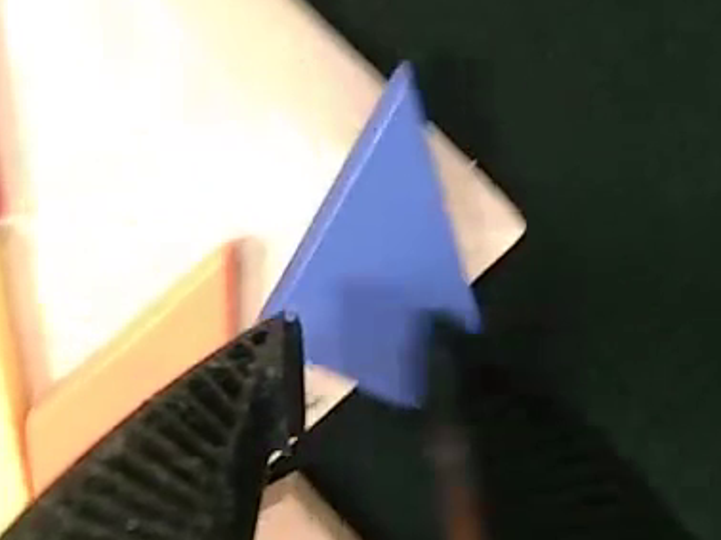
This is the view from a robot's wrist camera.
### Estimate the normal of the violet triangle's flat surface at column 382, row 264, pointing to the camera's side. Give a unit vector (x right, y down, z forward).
(0.03, 0.41, -0.91)

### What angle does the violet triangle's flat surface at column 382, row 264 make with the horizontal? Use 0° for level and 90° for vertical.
1 degree

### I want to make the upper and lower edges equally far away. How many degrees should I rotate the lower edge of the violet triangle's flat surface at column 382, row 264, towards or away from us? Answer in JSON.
{"turn": "towards", "degrees": 24}

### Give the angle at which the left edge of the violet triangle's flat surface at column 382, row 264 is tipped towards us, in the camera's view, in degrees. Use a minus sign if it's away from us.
3

